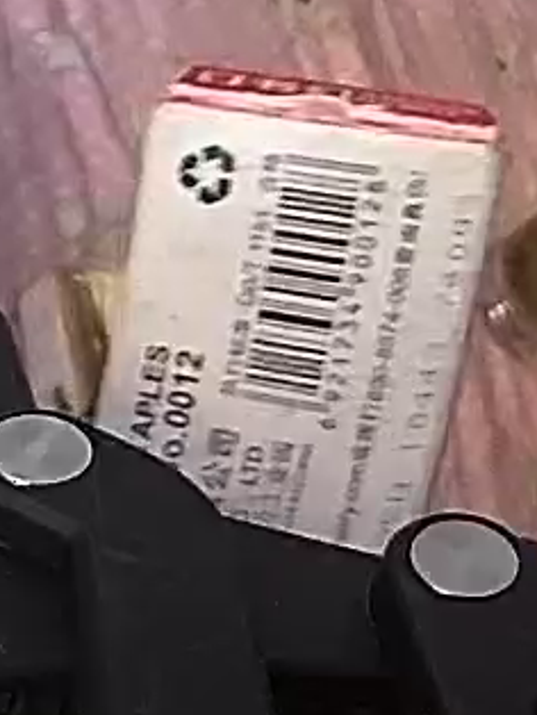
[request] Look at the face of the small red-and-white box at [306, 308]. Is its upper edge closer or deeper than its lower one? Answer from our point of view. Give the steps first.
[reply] Normal (right, down, forward): [-0.06, 0.25, -0.97]
Result: Closer
